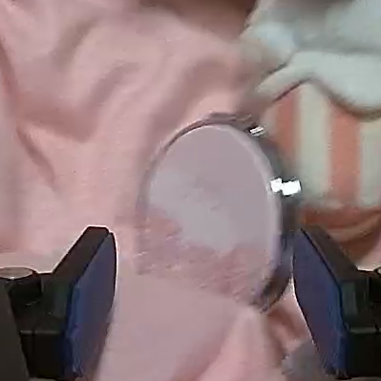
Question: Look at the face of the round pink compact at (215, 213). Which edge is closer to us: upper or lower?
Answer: The lower edge

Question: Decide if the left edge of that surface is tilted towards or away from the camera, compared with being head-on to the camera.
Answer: Away from the camera

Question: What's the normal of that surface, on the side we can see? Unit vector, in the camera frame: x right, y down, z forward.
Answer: x=-0.70, y=-0.24, z=-0.67

